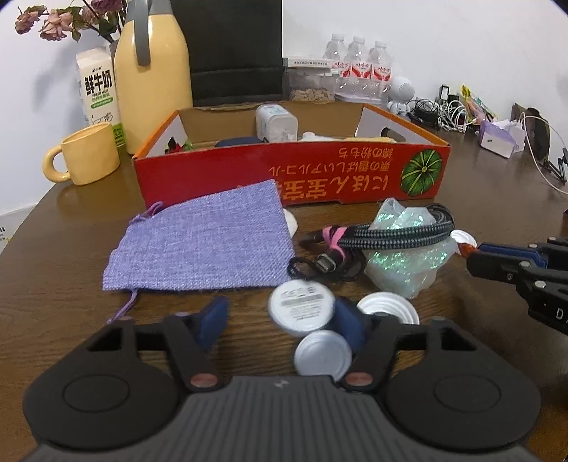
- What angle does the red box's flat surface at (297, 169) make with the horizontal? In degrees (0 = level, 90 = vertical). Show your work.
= Normal (right, down, forward): [0.20, 0.63, -0.75]
Up: [0.01, -0.80, -0.60]
Result: 87 degrees.
